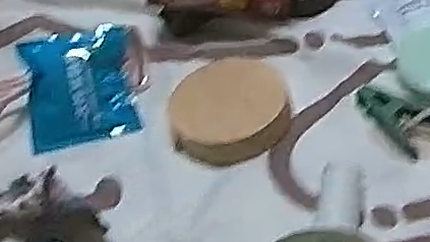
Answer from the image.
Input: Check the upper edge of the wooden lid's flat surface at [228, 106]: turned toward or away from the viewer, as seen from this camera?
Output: away
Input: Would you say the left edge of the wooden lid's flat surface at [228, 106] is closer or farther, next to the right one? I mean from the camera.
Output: farther
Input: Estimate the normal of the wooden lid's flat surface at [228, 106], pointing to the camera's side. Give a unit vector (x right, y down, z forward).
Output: (-0.24, -0.67, -0.70)
